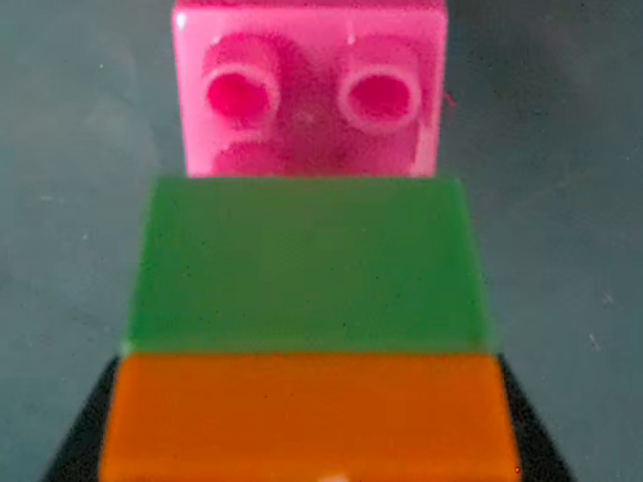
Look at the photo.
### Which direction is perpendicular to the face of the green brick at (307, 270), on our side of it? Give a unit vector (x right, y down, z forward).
(0.07, -0.55, -0.83)

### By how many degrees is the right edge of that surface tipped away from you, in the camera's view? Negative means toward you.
4

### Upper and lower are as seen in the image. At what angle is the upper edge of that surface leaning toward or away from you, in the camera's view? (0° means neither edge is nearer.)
32 degrees away

